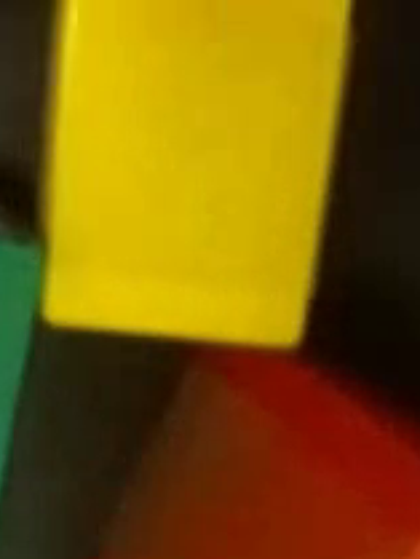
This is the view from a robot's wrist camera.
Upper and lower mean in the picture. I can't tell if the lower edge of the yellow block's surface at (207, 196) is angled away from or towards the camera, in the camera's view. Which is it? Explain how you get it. Normal (right, down, forward): (0.08, 0.19, -0.98)
Result: away from the camera
